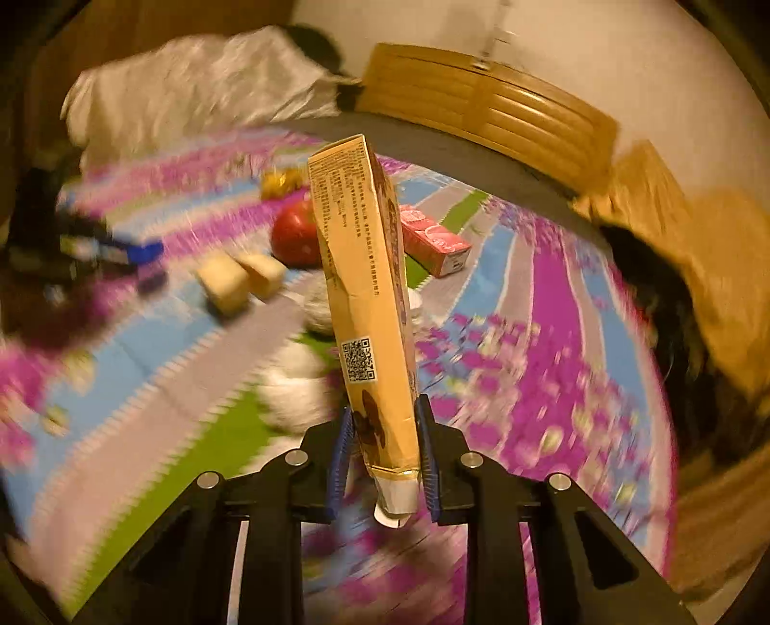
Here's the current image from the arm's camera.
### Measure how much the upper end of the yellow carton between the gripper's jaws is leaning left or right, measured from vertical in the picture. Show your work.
Ends: upper column 339, row 138; lower column 404, row 519
Result: 10 deg left.

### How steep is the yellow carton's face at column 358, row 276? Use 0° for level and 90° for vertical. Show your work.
Normal (right, down, forward): (-0.30, 0.06, -0.95)
Up: (0.21, -0.72, -0.67)
Result: 58 deg.

